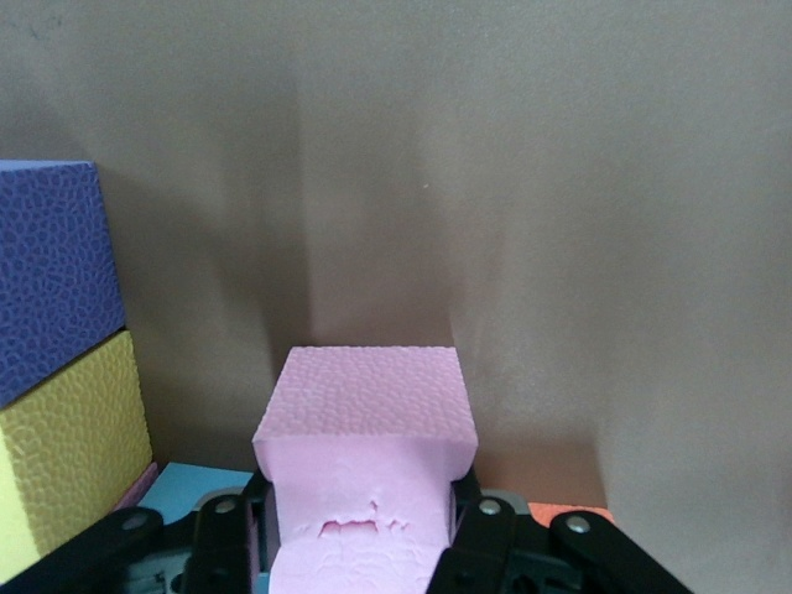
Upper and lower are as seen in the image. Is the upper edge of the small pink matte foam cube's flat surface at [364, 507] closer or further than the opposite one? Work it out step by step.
Normal (right, down, forward): (0.02, 0.30, -0.95)
Result: closer
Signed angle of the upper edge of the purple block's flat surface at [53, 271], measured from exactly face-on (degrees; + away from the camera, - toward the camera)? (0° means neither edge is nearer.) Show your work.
Normal (right, down, forward): (1.00, 0.02, -0.06)
Result: 0
